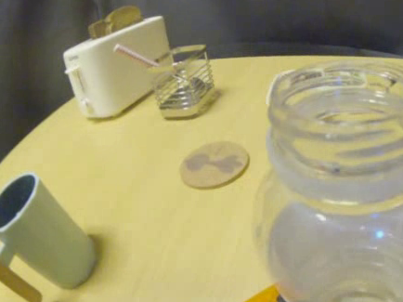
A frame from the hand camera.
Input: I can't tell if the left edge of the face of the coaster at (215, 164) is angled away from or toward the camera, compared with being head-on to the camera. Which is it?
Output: Away.
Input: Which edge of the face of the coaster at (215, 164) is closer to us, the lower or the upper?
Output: Lower.
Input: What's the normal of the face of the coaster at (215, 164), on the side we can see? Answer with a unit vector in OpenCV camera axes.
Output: x=-0.34, y=-0.76, z=-0.55
